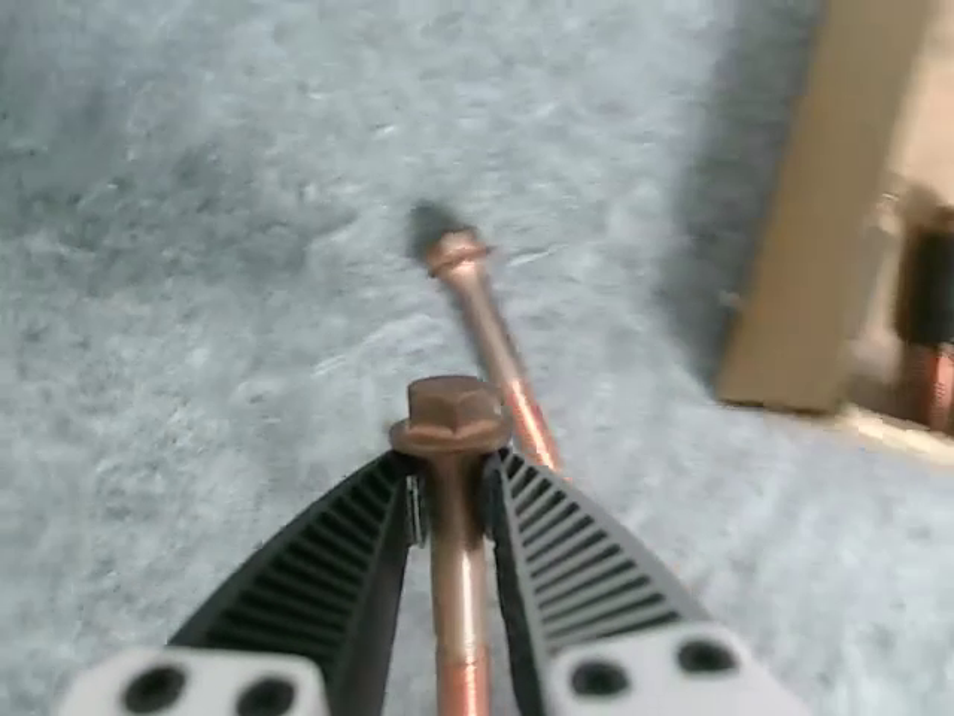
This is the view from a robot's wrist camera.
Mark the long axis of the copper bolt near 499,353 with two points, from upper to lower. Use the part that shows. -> 447,232 and 550,474
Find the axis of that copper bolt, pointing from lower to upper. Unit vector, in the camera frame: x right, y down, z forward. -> (-0.39, -0.91, -0.16)
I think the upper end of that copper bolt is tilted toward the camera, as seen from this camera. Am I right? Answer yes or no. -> Yes.
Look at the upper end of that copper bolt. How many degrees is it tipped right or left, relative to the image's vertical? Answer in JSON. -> {"direction": "left", "degrees": 23}
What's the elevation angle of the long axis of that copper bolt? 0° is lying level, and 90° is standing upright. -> 4 deg.
